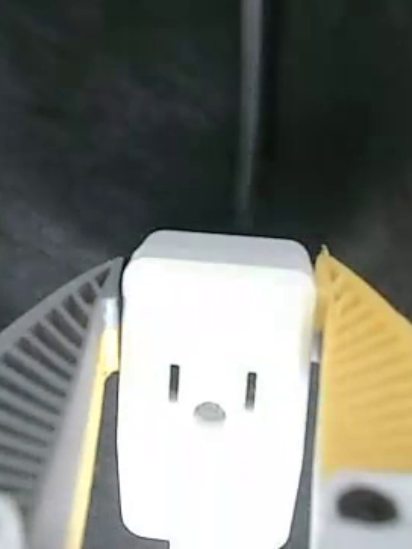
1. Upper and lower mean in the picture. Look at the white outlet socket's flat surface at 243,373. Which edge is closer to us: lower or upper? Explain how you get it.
Normal (right, down, forward): x=-0.08, y=0.42, z=-0.90
Result: The upper edge
